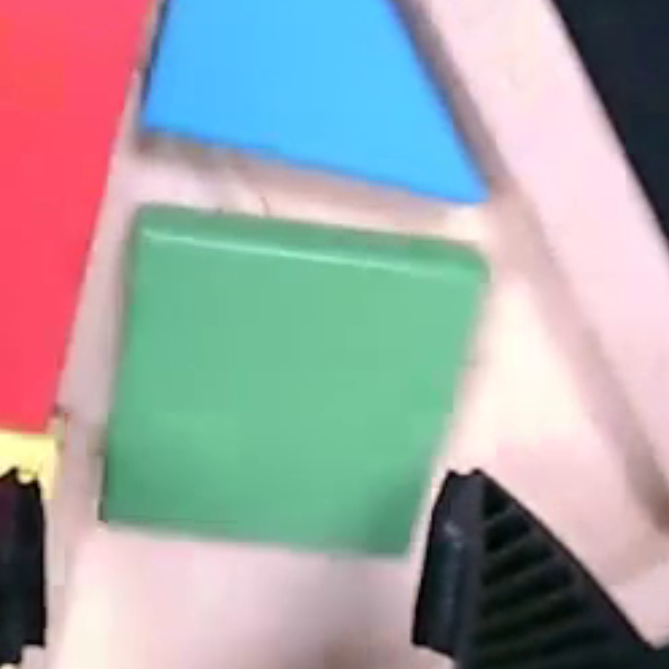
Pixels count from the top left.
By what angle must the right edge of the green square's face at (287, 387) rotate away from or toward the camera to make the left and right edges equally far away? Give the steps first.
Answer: Normal (right, down, forward): [0.14, 0.42, -0.90]
Result: turn it toward the camera by 7 degrees
